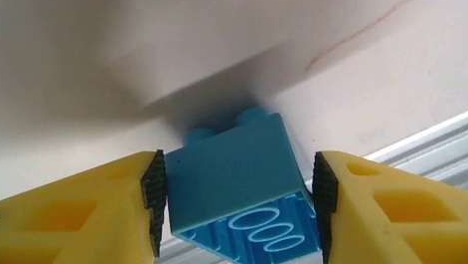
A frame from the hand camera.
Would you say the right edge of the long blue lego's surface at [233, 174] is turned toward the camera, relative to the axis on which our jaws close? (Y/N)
Y
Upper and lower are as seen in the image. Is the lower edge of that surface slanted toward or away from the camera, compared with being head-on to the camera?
toward
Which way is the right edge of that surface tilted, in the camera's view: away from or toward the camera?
toward
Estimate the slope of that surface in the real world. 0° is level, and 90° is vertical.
87 degrees
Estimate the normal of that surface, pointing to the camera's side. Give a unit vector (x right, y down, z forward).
(-0.29, -0.40, -0.87)
